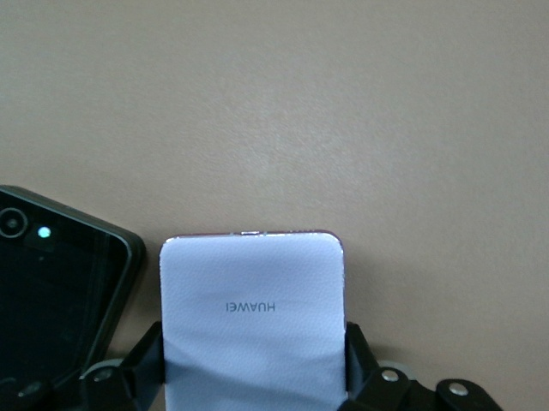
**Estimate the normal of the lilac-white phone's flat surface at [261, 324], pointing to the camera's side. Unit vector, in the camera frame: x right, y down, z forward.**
(-0.01, -0.02, -1.00)

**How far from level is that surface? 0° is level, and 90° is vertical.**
2°

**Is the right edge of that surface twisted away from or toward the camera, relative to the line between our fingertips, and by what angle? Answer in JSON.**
{"direction": "none", "degrees": 0}

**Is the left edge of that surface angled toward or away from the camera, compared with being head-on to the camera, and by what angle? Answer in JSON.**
{"direction": "away", "degrees": 3}

